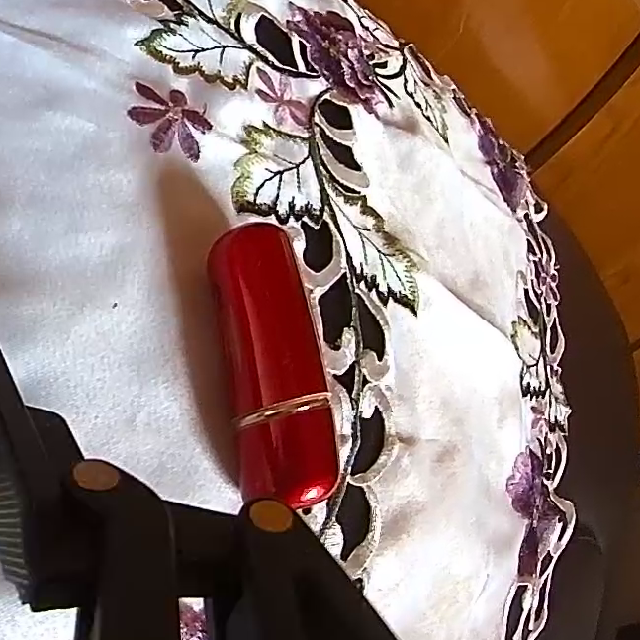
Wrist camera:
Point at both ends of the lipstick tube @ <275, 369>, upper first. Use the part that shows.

<241, 225> and <294, 516>

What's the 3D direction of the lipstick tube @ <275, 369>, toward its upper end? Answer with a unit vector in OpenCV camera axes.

[-0.28, -0.95, 0.16]

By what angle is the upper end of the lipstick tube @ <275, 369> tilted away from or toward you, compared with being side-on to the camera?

7° away

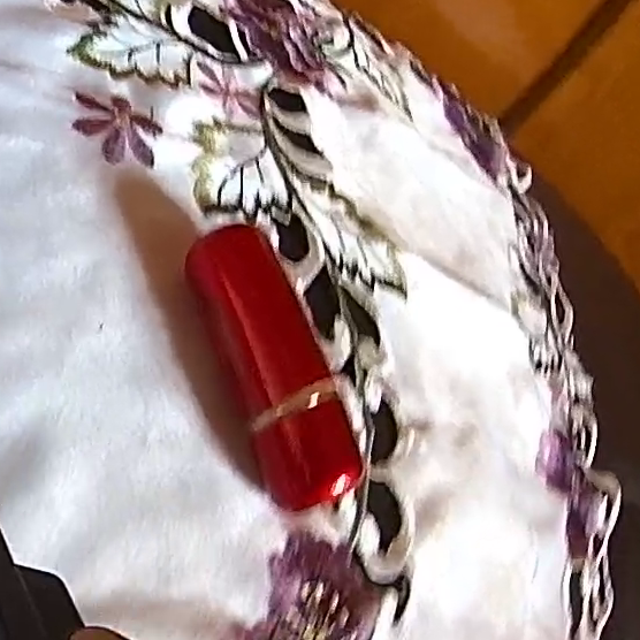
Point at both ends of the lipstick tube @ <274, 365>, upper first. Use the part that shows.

<213, 230> and <324, 504>

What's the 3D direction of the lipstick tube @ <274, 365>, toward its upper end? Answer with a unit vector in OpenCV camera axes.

[-0.43, -0.89, 0.16]

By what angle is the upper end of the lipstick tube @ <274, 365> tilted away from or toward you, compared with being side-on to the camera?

8° away

